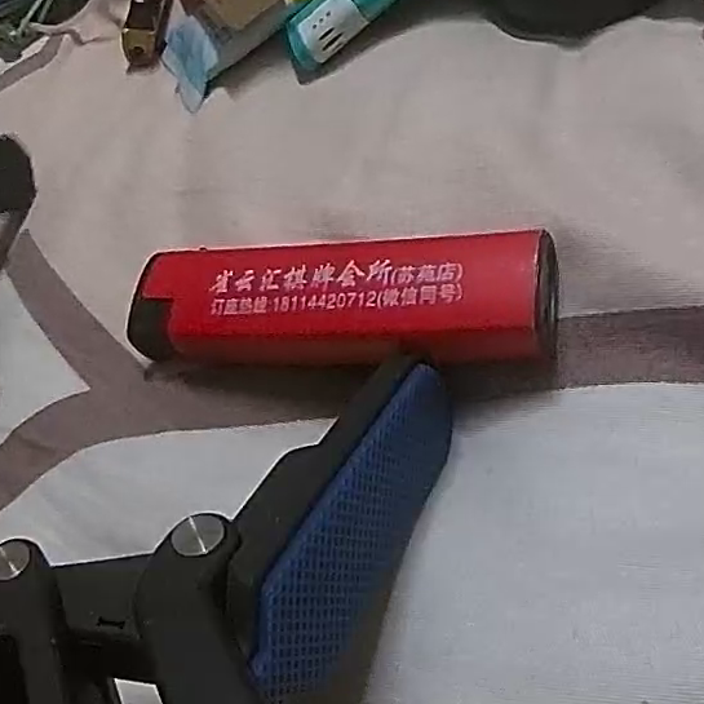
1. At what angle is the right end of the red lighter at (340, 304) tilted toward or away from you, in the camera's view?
toward me by 34°
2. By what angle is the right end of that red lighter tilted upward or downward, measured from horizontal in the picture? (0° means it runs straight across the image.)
upward by 2°
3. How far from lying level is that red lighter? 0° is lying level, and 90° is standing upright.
1°
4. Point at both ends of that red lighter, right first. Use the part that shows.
(558, 292) and (126, 307)
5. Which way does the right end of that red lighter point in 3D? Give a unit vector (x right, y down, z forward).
x=0.86, y=-0.03, z=-0.51
